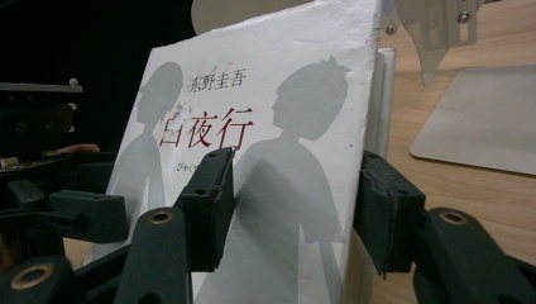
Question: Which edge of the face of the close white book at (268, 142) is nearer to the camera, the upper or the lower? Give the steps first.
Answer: Normal (right, down, forward): (-0.54, -0.23, -0.81)
Result: Lower.

